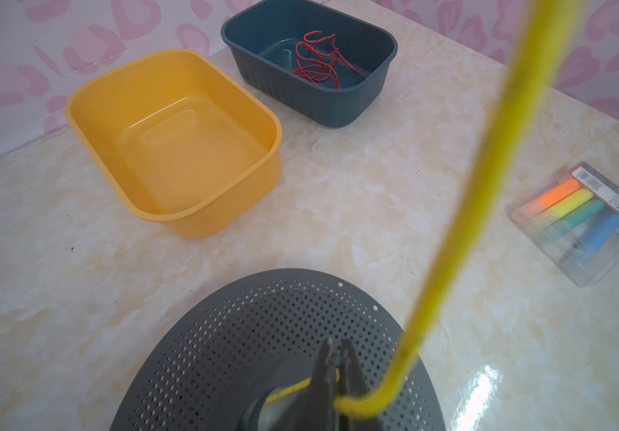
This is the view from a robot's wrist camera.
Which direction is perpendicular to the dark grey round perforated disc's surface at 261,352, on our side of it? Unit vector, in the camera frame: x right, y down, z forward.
(-0.08, -0.49, -0.87)
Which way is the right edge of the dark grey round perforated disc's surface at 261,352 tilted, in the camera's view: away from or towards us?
Towards.
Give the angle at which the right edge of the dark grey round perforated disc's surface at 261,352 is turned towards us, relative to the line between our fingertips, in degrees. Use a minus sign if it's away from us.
-1
